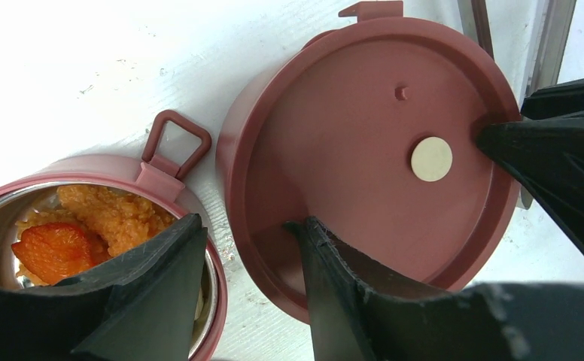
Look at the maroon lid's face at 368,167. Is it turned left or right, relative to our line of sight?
right
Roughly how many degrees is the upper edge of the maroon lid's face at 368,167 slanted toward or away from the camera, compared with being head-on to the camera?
13 degrees toward
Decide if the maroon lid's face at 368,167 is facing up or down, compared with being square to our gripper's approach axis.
up
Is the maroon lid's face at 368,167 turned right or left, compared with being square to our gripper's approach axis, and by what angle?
17 degrees right
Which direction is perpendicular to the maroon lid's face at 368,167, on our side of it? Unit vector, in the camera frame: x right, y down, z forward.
[0.31, 0.22, -0.93]
